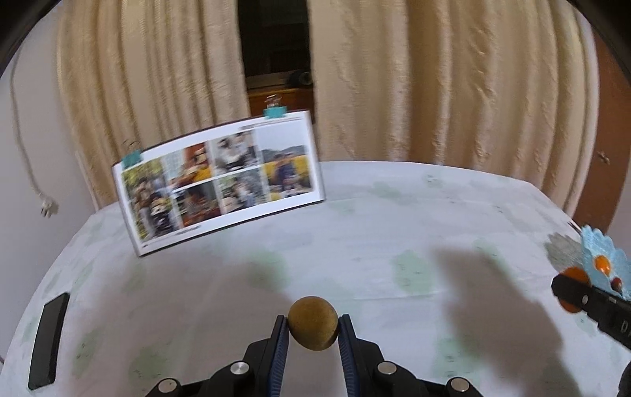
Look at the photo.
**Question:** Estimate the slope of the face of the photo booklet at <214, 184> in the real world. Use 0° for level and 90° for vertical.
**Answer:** 72°.

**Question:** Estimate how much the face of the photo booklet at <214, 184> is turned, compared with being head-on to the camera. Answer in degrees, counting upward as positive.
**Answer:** -3

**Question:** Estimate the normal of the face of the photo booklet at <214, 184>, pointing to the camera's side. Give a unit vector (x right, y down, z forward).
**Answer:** [0.35, 0.12, -0.93]

